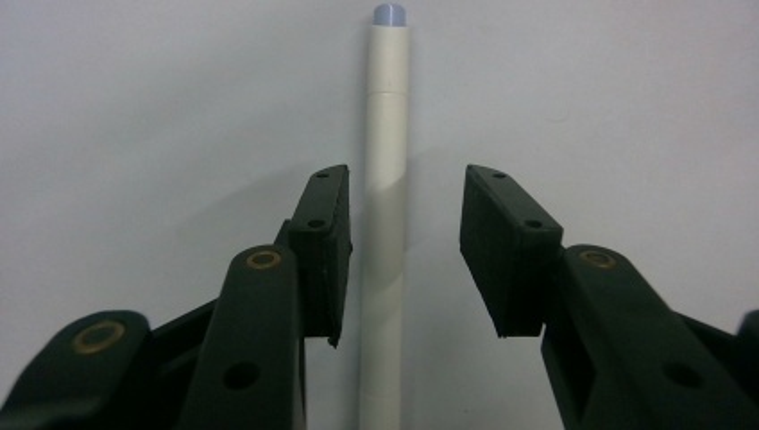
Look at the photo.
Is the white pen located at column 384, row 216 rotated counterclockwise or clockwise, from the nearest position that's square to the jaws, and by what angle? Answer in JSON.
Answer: {"direction": "CW", "degrees": 1}
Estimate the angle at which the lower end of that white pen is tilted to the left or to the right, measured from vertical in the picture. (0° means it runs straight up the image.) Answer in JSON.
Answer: {"direction": "left", "degrees": 1}
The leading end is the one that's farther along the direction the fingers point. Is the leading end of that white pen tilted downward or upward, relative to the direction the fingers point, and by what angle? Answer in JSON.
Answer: {"direction": "up", "degrees": 72}
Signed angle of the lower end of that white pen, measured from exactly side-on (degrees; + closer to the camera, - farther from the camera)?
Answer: 0
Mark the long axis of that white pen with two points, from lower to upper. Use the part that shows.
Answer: column 378, row 429 and column 389, row 4
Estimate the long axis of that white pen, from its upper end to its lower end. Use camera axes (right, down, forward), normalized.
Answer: [-0.02, 1.00, -0.01]
